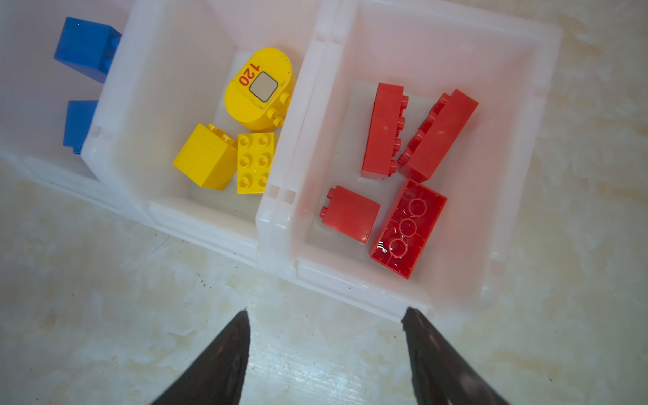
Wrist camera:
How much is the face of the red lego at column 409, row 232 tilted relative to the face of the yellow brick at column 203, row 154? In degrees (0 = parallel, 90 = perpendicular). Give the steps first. Normal (right, down, forward): [-0.23, -0.11, -0.97]
Other normal: [-0.07, -0.05, -1.00]
Result: 10°
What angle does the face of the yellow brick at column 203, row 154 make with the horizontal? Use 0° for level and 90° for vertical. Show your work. Normal (right, down, forward): [-0.07, -0.05, -1.00]
Up: [-0.11, -0.05, -0.99]
Result: 2°
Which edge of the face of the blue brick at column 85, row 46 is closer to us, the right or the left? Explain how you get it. Normal (right, down, forward): [-0.12, -0.05, -0.99]
Result: the right edge
